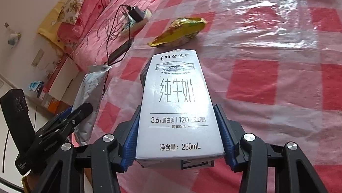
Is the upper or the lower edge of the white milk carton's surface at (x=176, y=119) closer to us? Lower.
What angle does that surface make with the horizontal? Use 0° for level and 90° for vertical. 32 degrees.
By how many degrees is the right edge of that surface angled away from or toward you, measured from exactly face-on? 3 degrees toward.
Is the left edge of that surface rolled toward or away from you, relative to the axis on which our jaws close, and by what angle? 1 degree away.
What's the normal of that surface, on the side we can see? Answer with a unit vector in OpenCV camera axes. x=-0.06, y=-0.69, z=-0.72
